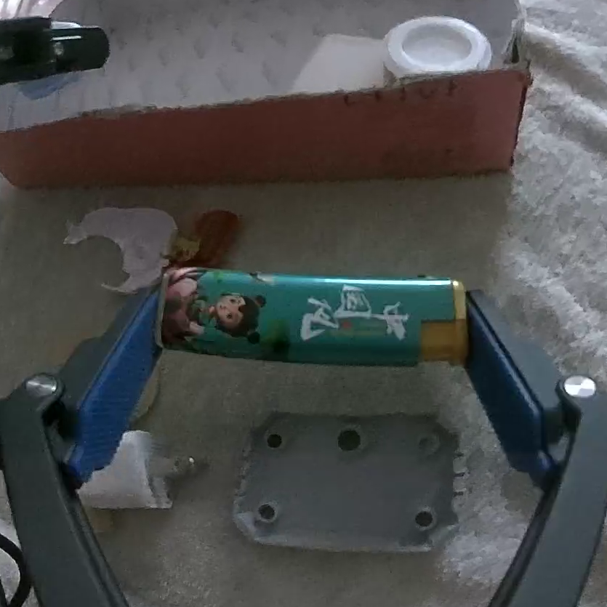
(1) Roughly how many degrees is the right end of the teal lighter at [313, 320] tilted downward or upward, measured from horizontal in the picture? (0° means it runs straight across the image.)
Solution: 4° down
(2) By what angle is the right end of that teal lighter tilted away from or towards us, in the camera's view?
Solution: 4° towards
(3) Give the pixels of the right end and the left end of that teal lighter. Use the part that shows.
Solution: [468, 324] and [159, 305]
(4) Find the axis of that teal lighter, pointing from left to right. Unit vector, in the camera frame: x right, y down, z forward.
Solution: (0.99, 0.06, -0.09)
